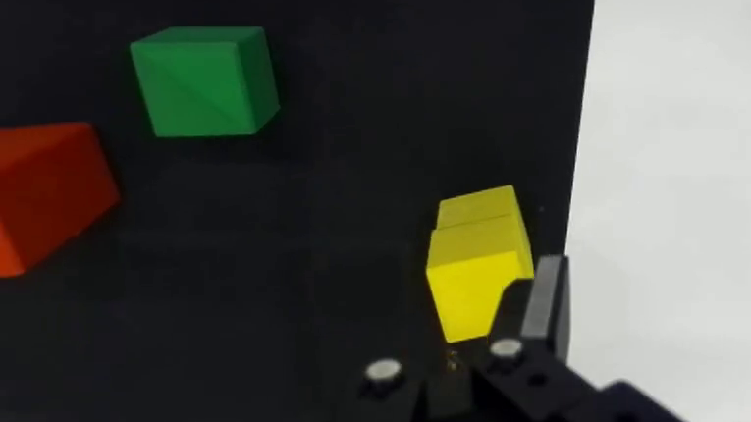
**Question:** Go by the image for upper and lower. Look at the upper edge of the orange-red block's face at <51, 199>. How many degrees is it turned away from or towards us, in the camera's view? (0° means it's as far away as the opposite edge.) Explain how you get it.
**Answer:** Normal (right, down, forward): [0.98, -0.06, -0.17]
Result: away by 7°

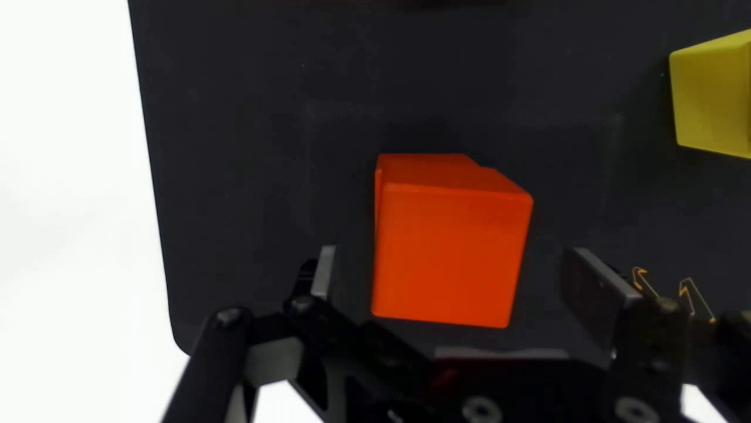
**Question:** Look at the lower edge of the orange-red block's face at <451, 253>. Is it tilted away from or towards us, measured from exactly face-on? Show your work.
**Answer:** Normal (right, down, forward): [-0.07, 0.32, -0.95]
Result: away

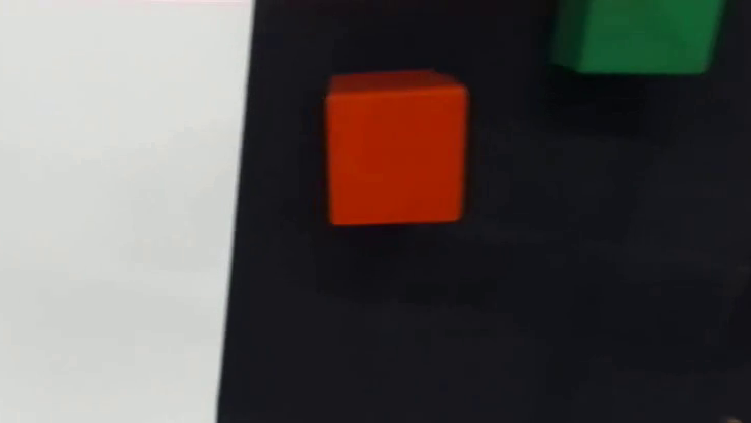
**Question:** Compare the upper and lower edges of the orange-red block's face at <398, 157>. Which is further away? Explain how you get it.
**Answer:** Normal (right, down, forward): [-0.07, 0.33, -0.94]
Result: lower

